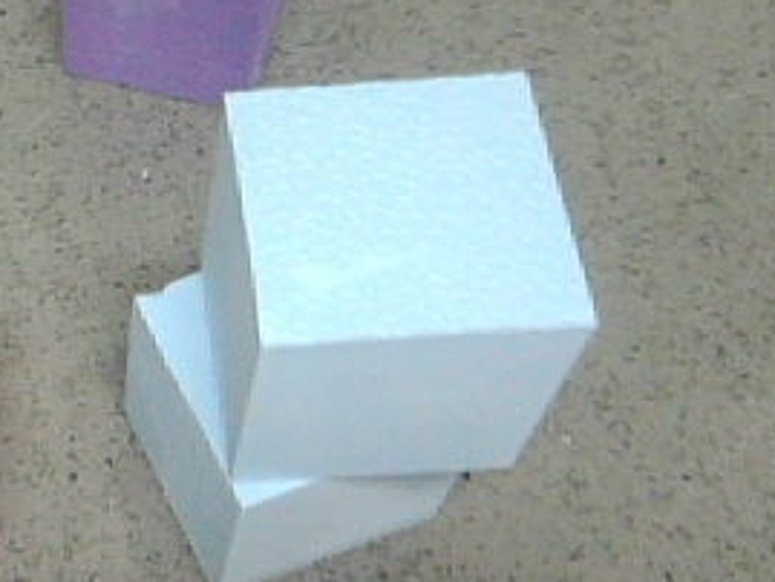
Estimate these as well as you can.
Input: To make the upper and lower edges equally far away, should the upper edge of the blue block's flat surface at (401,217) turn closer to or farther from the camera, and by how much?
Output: turn it 36° closer to the camera
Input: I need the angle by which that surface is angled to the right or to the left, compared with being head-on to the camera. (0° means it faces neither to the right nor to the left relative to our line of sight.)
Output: 13° right
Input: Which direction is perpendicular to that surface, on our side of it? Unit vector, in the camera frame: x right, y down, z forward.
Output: [0.18, -0.54, -0.82]
